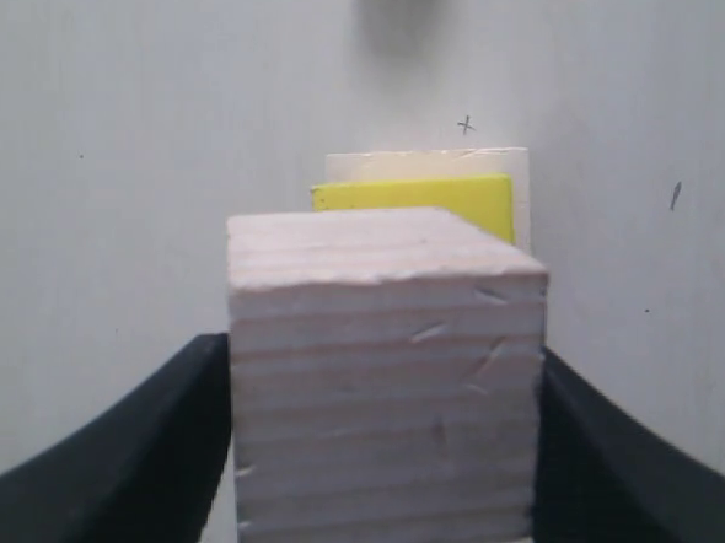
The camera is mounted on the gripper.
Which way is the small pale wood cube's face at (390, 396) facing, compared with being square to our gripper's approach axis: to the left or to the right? To the right.
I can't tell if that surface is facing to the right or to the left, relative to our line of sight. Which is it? To the right.
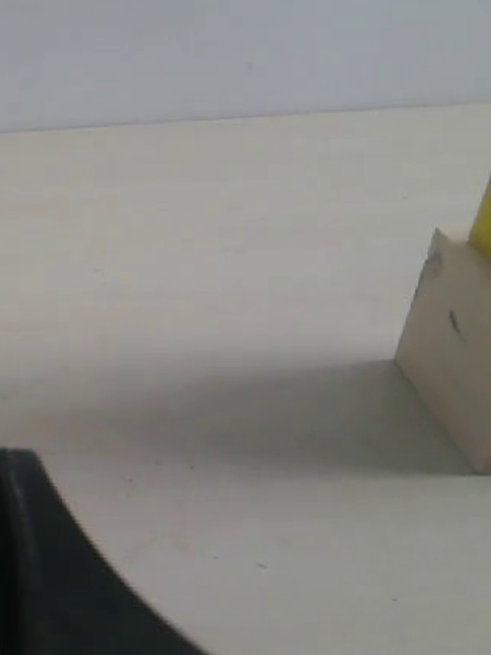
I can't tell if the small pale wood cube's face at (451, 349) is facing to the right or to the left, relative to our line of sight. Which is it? To the left.
